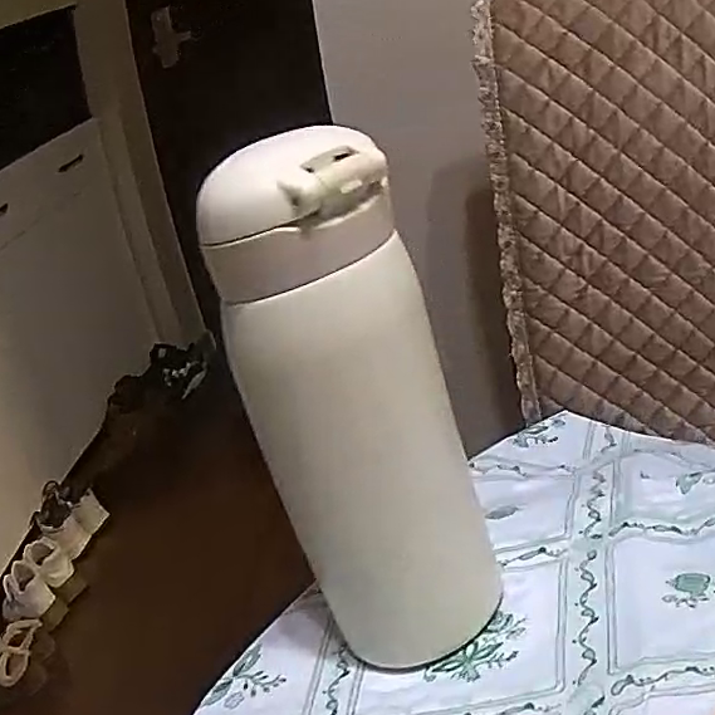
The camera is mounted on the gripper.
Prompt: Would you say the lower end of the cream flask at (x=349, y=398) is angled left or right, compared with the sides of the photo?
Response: right

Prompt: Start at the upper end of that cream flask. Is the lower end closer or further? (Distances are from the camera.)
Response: further

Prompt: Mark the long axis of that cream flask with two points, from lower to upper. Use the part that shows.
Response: (x=434, y=663) and (x=293, y=128)

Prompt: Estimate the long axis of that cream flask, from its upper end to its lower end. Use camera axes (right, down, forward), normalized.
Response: (0.26, 0.90, 0.36)

